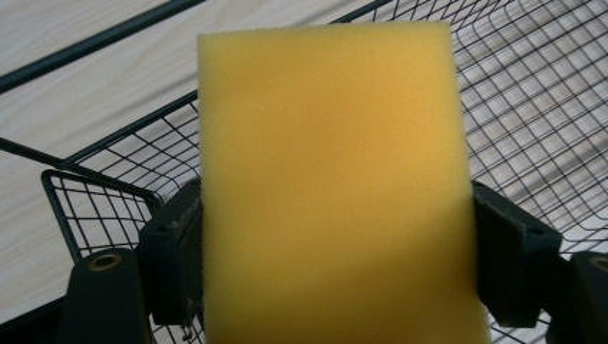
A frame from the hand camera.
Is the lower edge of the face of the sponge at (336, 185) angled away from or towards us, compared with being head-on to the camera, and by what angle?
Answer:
0°
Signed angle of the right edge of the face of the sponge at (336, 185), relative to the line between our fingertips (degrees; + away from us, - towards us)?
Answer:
2
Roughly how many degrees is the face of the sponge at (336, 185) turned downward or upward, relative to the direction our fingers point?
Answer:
20° up
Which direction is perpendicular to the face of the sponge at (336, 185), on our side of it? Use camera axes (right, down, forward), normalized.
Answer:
x=0.04, y=-0.05, z=-1.00
